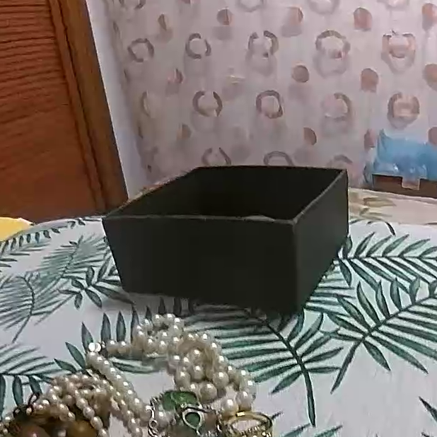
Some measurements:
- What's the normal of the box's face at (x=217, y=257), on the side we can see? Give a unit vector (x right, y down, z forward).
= [-0.45, 0.37, -0.81]
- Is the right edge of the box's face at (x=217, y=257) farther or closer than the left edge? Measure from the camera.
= closer
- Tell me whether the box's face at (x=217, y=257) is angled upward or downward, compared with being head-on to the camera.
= down
